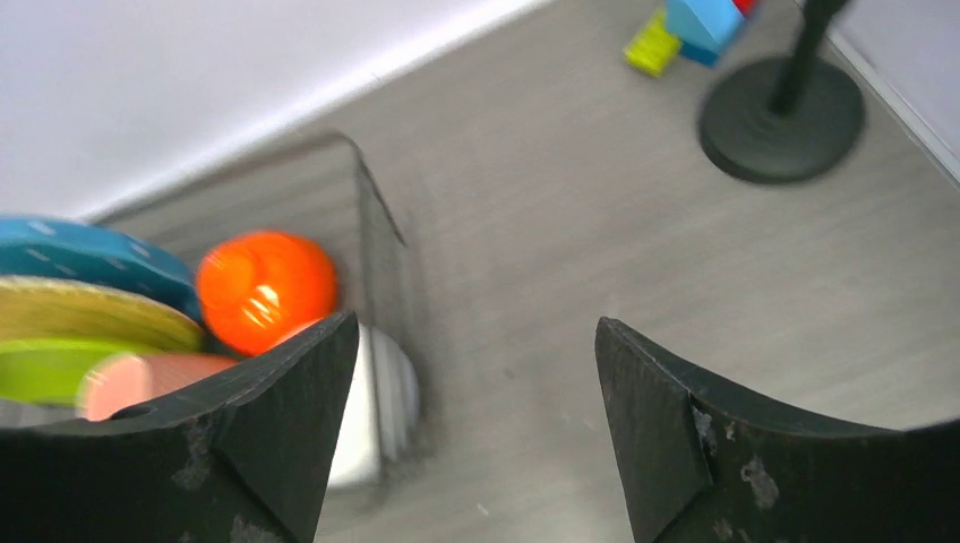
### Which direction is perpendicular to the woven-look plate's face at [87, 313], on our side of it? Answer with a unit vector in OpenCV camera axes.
x=0.50, y=0.56, z=-0.65

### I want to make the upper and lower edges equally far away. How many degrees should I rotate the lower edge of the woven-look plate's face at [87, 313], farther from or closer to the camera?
turn it closer to the camera by 38 degrees

